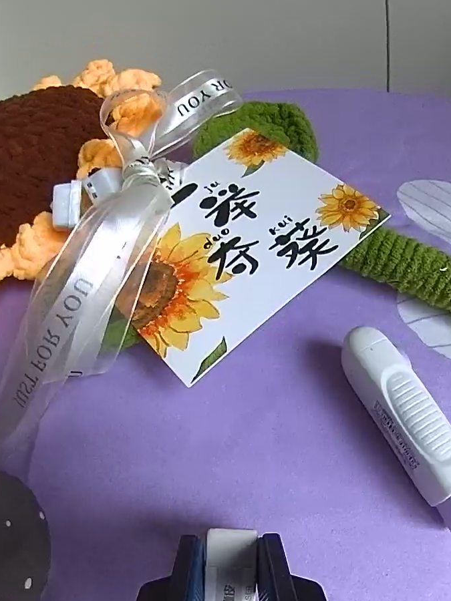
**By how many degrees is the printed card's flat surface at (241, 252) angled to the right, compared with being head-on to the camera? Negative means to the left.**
-11

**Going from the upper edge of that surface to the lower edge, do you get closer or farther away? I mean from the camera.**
closer

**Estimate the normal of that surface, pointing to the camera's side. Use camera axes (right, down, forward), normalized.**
(-0.19, -0.46, -0.87)

